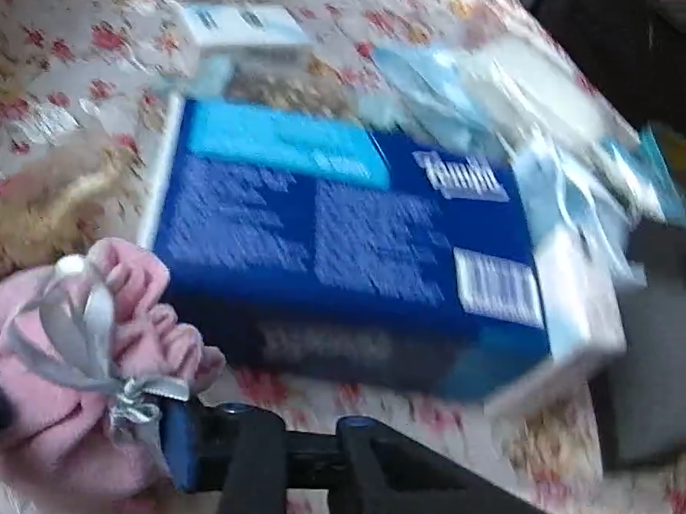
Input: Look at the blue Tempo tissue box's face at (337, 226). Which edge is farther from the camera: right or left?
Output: right
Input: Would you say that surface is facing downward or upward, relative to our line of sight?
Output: up
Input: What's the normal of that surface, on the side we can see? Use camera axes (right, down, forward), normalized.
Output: x=0.30, y=-0.55, z=-0.78
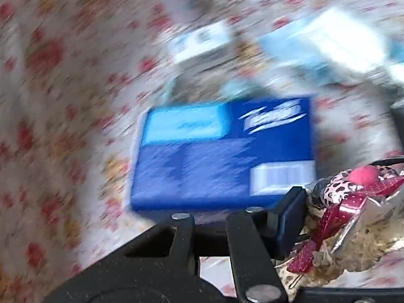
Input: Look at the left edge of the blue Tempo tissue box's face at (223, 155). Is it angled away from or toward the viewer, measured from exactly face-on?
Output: away
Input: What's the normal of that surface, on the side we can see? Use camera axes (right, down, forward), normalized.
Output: x=-0.36, y=-0.46, z=-0.81
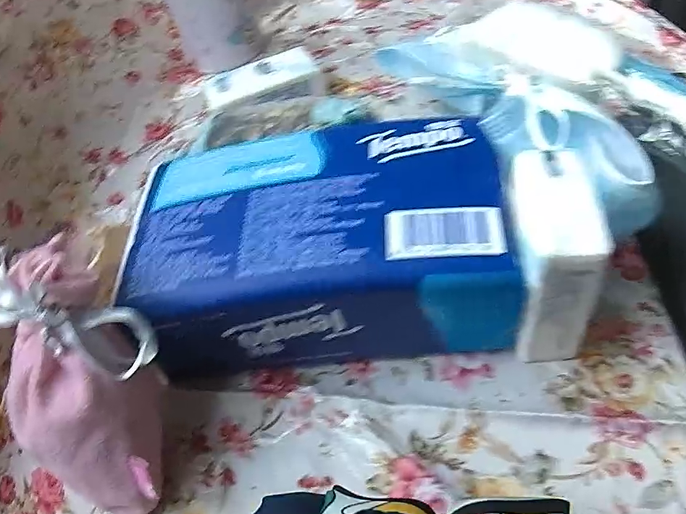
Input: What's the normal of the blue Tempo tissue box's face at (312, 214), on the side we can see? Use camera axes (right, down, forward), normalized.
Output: x=-0.19, y=-0.60, z=-0.78
